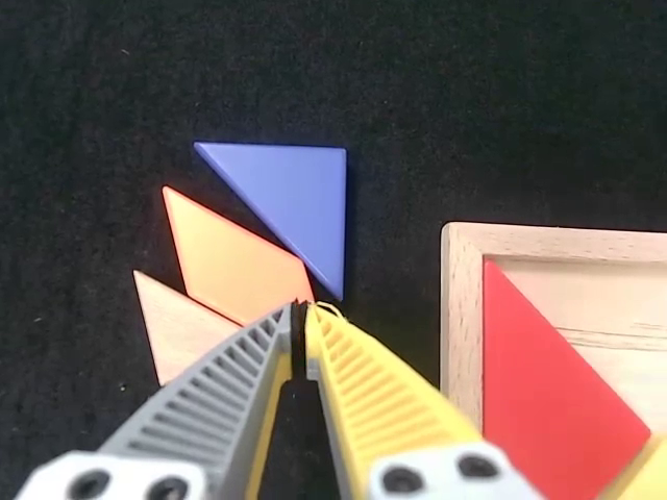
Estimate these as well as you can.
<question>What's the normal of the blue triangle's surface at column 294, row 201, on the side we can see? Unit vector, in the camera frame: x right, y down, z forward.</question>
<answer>(0.03, -0.16, -0.99)</answer>
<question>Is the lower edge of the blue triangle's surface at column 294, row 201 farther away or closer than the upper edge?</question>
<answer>Closer.</answer>
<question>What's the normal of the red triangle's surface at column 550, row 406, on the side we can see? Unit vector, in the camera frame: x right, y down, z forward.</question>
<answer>(0.06, -0.21, -0.98)</answer>
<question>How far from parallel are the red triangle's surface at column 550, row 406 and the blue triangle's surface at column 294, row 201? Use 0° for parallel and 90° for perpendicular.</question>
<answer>3°.</answer>
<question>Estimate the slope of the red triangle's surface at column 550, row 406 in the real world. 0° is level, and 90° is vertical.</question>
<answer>2°.</answer>
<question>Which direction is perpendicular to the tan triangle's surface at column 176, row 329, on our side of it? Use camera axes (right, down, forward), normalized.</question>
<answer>(-0.02, -0.13, -0.99)</answer>
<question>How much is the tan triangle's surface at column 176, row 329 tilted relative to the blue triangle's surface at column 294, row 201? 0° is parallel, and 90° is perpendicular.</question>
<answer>4°.</answer>
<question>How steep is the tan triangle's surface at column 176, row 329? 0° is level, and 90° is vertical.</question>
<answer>6°.</answer>
